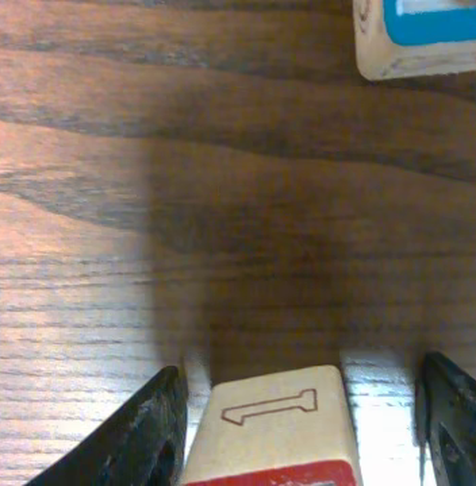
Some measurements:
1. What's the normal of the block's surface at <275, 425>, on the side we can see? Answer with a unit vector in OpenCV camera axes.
(-0.19, -0.92, -0.33)
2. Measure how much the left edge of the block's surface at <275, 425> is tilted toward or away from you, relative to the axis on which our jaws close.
9° away
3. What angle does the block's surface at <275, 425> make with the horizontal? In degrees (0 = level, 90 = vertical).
81°
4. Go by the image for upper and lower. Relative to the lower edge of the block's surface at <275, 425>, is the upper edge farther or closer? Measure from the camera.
farther
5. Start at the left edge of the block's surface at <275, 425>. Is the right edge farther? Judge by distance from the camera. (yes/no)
no
